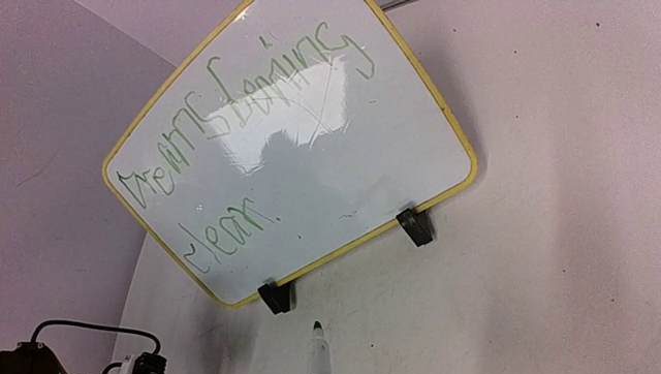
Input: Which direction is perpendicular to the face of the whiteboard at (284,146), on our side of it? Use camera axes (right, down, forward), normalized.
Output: x=-0.16, y=0.41, z=-0.90
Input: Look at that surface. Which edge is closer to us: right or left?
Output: right
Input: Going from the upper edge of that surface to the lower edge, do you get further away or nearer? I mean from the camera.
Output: further away
